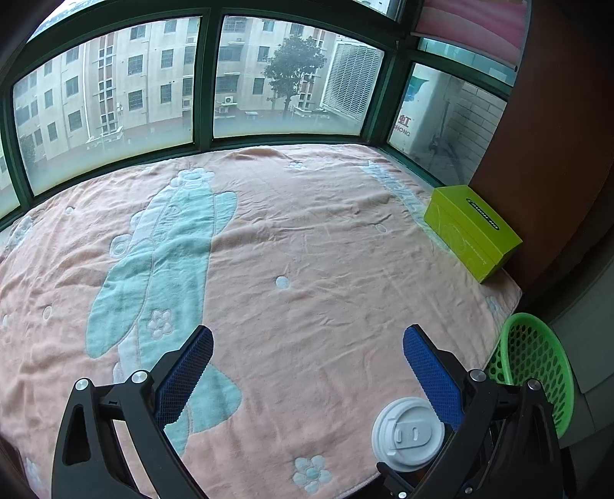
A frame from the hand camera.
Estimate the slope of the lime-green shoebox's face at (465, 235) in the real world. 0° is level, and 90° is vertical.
84 deg
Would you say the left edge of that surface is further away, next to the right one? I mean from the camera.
Yes
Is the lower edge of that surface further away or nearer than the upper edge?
Further away
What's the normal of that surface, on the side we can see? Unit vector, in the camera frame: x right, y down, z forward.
(-0.92, 0.23, -0.31)
